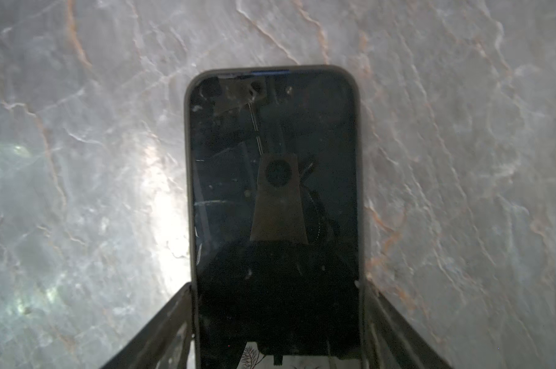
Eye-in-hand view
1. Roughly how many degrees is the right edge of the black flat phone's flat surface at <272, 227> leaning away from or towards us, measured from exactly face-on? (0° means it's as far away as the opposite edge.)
0°
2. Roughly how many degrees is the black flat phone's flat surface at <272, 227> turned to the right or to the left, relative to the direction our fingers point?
Right by 1°
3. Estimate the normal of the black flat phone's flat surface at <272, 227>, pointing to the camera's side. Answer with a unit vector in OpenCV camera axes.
[0.03, 0.04, -1.00]
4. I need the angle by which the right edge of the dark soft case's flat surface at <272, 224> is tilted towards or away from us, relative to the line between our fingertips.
Away by 1°
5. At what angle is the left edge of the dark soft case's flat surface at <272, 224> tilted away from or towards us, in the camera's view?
0°
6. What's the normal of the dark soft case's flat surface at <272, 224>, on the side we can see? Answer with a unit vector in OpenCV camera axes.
[0.03, 0.04, -1.00]
